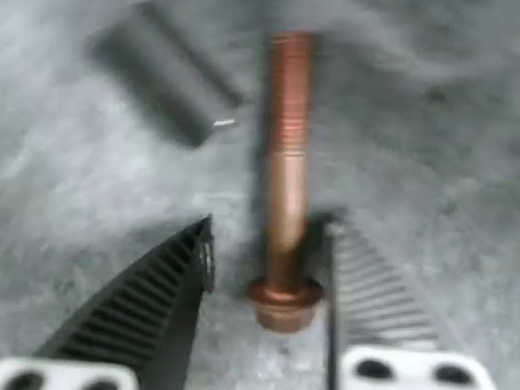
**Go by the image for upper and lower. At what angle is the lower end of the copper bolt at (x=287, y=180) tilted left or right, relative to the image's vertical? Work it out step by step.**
Ends: lower (x=281, y=332); upper (x=294, y=32)
Result: Left by 2 degrees.

